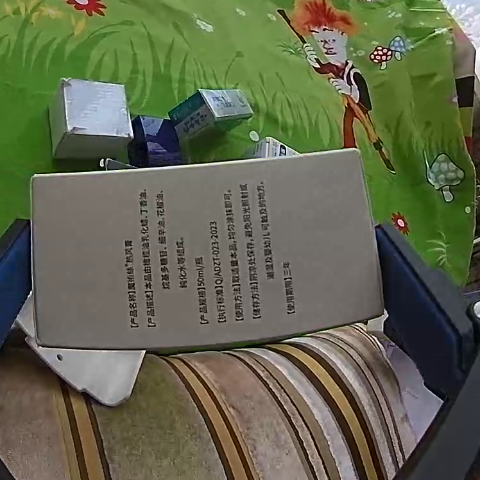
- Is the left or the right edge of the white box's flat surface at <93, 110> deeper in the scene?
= Right.
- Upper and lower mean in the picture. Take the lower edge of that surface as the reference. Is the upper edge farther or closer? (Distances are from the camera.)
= Farther.
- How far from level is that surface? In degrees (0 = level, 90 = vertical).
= 1 degree.
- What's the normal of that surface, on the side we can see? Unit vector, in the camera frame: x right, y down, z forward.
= [0.60, -0.27, -0.75]
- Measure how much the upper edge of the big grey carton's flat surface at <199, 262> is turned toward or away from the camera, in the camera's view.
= 2 degrees away.
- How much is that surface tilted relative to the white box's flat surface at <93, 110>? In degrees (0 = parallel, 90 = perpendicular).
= 33 degrees.
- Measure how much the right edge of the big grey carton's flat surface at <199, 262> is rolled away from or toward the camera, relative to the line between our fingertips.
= 1 degree away.
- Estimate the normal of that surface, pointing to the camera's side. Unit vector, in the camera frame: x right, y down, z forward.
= [0.11, -0.09, -0.99]
